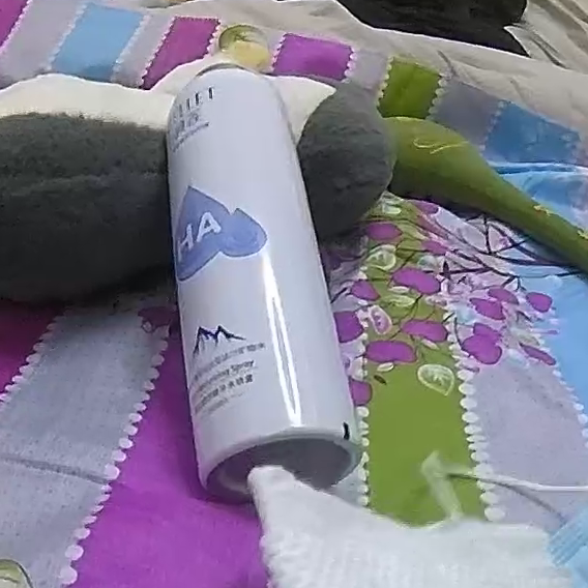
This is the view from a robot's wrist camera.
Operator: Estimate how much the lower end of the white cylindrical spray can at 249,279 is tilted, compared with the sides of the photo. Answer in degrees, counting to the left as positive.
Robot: -11
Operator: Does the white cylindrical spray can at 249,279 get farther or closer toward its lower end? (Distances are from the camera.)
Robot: Closer
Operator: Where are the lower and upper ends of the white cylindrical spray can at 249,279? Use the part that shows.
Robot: 294,494 and 211,67
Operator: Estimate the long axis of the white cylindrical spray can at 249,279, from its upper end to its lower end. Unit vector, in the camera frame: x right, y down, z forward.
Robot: (0.19, 0.79, -0.59)
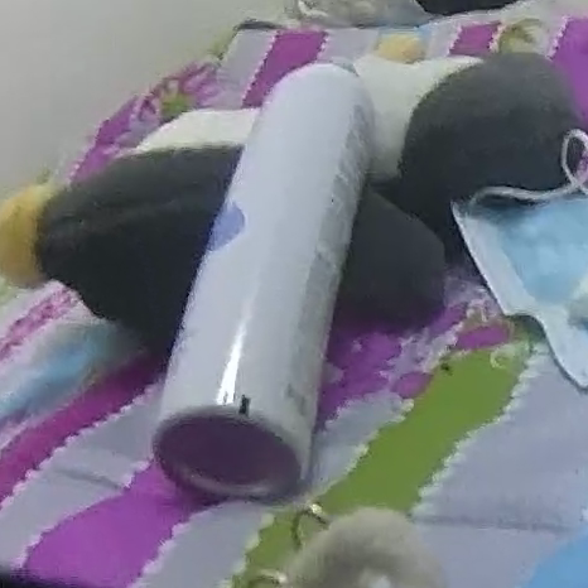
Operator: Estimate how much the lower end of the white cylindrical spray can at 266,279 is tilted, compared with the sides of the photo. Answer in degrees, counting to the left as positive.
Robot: 15
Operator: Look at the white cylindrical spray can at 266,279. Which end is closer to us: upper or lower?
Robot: The lower end
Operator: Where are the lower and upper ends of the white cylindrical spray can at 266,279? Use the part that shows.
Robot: 220,499 and 334,65
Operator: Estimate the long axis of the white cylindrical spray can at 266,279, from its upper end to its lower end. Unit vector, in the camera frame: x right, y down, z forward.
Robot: (-0.15, 0.72, -0.67)
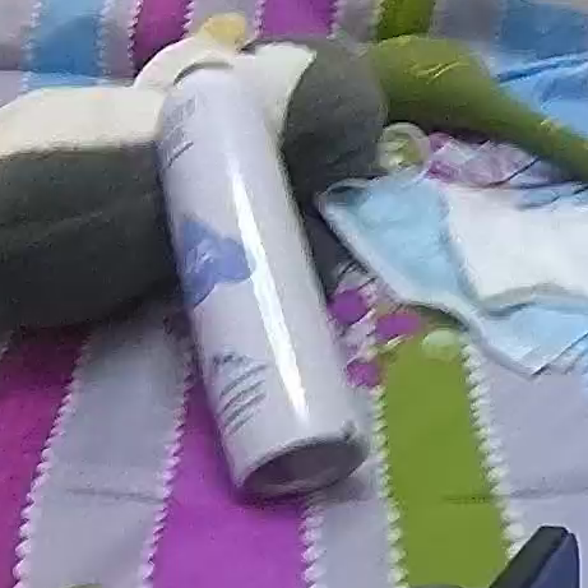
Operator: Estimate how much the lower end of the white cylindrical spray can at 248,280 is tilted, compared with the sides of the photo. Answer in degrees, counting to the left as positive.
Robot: -14
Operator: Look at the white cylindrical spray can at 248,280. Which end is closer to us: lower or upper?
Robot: The lower end
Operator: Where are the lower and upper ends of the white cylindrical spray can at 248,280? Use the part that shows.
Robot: 310,490 and 202,66
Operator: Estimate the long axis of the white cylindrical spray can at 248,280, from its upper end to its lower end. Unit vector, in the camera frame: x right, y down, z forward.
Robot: (0.25, 0.82, -0.52)
